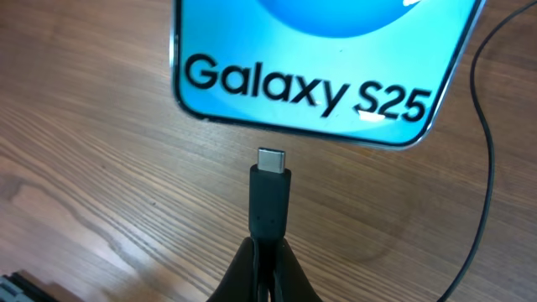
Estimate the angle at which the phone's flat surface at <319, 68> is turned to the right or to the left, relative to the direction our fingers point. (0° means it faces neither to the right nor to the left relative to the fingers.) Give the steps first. Normal (right, down, forward): (-0.04, 0.38, -0.92)
Fingers: (0.00, -0.42, 0.91)
Result: Left by 3 deg.
